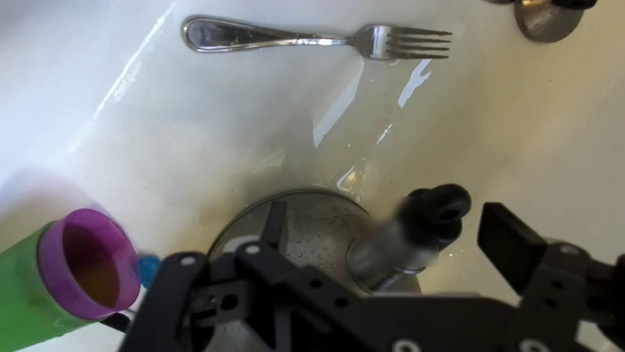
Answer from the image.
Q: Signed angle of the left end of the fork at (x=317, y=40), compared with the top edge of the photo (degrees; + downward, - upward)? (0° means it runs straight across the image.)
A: -3
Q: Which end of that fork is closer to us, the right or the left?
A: Left
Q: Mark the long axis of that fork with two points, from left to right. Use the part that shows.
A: (x=182, y=32) and (x=450, y=47)
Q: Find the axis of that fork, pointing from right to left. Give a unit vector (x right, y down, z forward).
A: [-0.96, 0.05, -0.28]
